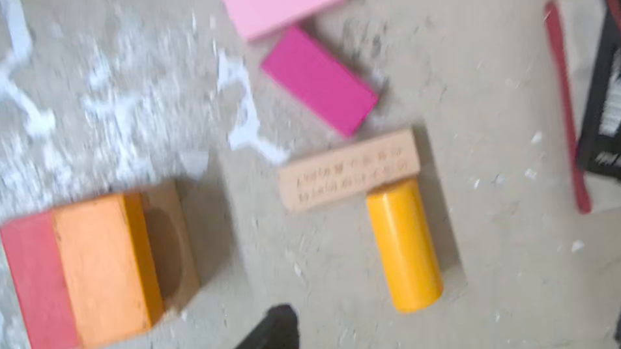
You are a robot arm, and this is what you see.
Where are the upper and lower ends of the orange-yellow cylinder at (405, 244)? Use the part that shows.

(390, 184) and (420, 309)

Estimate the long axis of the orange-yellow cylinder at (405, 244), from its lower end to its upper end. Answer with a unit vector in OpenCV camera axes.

x=-0.27, y=-0.95, z=-0.13

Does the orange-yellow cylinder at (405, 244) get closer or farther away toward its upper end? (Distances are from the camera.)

closer

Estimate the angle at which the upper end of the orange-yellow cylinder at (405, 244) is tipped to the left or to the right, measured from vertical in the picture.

to the left by 14°

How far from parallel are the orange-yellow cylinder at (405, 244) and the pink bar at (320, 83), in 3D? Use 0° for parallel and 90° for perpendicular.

35°

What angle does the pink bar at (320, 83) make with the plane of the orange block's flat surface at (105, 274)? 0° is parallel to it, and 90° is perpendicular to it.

1°

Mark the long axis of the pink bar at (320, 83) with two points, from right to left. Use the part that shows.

(363, 121) and (275, 43)

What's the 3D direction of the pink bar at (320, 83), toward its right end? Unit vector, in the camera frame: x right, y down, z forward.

x=0.77, y=0.64, z=0.01

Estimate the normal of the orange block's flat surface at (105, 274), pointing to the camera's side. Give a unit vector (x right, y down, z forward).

x=-0.15, y=0.16, z=-0.98

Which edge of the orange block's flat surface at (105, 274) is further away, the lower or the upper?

the lower edge

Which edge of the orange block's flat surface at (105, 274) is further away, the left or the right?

the left edge

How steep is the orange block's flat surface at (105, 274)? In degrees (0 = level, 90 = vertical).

4°

